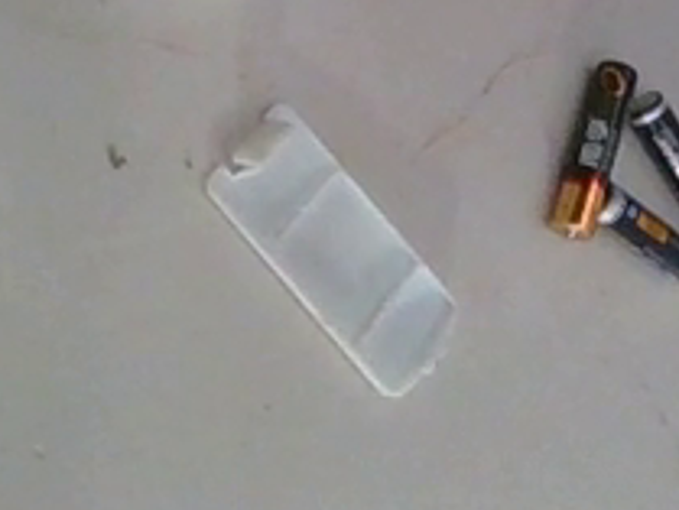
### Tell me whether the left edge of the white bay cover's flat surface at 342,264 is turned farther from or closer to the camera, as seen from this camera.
closer

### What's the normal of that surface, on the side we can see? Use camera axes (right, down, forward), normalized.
[0.53, -0.01, -0.85]

